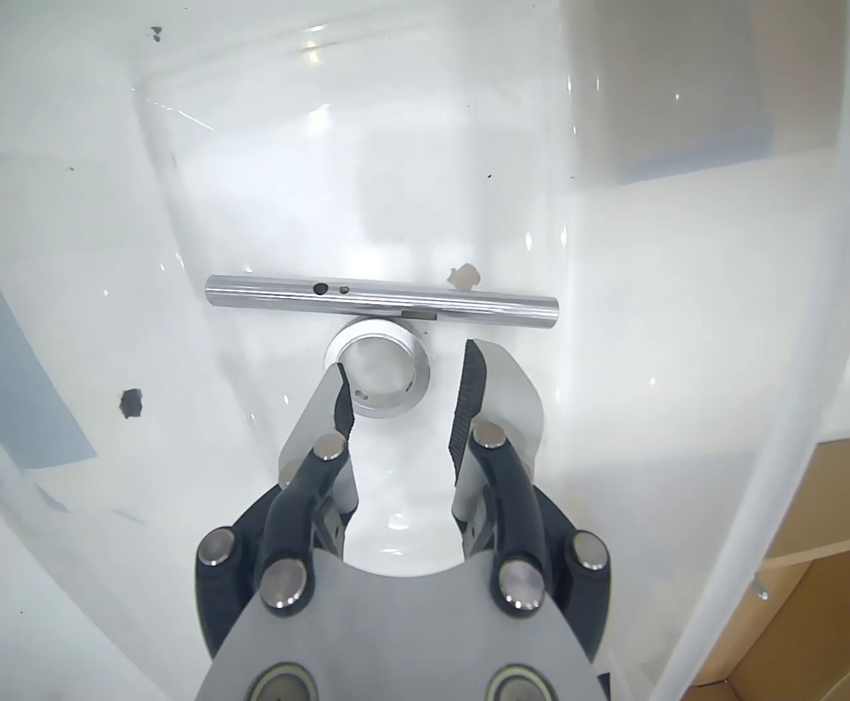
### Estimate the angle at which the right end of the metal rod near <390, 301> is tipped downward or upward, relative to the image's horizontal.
downward by 4 degrees

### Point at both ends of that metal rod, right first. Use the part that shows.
<558, 314> and <204, 289>

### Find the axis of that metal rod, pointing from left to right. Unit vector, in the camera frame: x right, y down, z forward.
[1.00, 0.08, 0.00]

